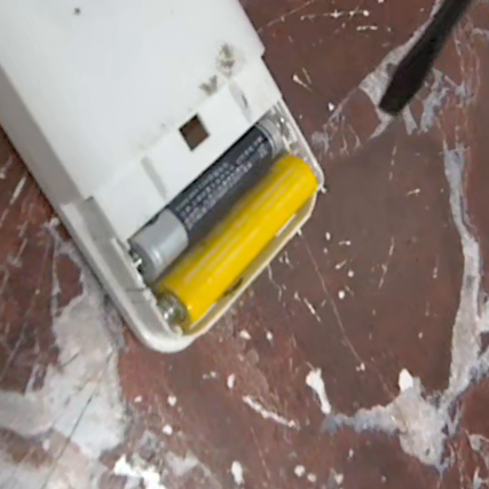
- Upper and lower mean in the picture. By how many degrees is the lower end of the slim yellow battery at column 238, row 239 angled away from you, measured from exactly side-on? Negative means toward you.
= -32
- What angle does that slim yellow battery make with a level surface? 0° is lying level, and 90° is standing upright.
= 1°
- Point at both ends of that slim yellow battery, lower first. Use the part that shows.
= column 167, row 315 and column 308, row 163
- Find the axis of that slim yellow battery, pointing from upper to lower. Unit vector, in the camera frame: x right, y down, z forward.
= x=-0.59, y=0.61, z=-0.53
